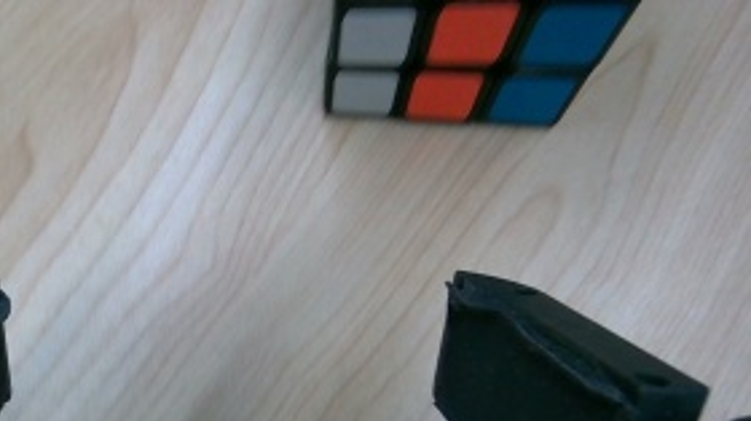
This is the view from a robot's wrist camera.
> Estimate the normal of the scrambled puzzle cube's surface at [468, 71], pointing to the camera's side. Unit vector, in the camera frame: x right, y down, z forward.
[-0.06, 0.83, -0.55]
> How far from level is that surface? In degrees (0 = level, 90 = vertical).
87°
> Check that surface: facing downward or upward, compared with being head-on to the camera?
down
